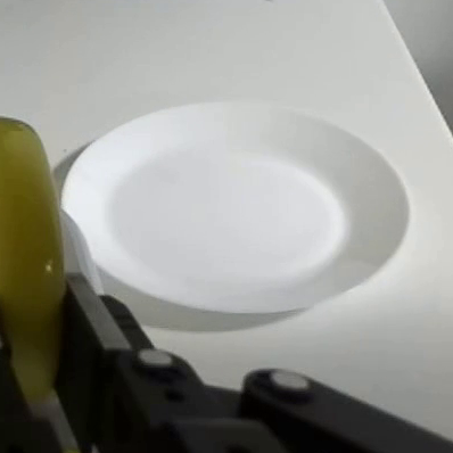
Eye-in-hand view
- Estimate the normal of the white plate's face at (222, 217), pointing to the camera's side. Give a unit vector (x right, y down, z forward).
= [0.09, -0.72, -0.69]
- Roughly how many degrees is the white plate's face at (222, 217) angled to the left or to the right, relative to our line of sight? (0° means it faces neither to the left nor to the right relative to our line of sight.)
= 7° right
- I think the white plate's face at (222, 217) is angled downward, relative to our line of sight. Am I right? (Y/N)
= N
